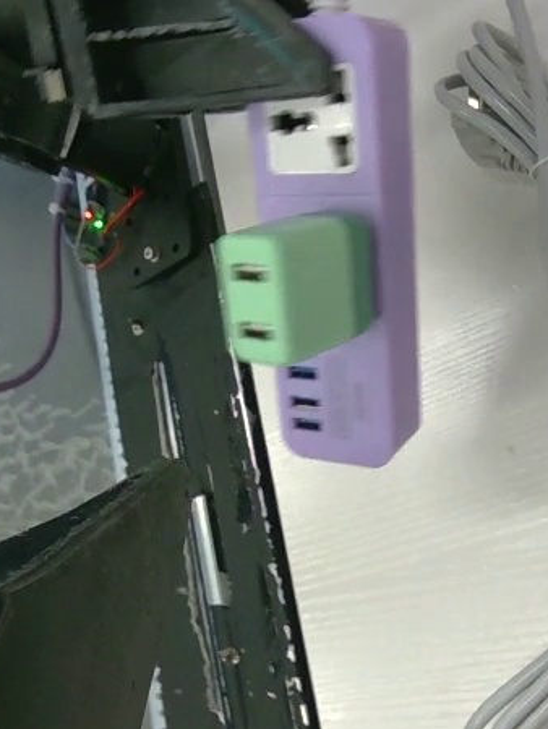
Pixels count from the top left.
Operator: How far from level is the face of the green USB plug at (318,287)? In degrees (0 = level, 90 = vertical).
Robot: 85°
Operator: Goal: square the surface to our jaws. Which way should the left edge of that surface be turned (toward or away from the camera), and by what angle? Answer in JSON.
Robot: {"turn": "away", "degrees": 53}
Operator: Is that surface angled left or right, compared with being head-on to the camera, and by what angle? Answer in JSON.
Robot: {"direction": "right", "degrees": 48}
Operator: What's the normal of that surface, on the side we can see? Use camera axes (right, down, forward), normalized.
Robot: x=0.70, y=0.10, z=-0.71
